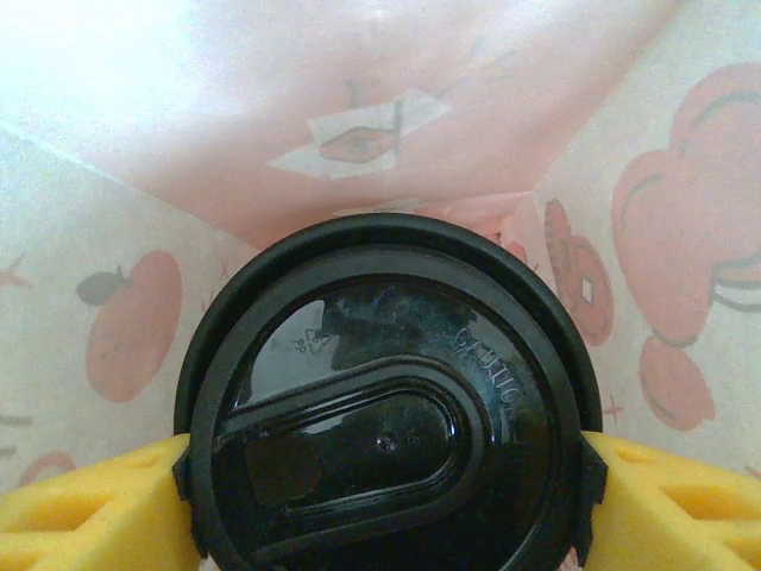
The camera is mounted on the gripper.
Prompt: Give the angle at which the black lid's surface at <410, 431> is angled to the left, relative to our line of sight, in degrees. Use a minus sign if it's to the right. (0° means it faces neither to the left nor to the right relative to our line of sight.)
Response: -4

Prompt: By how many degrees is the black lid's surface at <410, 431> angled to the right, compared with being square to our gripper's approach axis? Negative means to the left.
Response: 2

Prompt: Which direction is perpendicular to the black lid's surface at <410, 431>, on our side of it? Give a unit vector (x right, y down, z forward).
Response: (0.01, -0.05, -1.00)

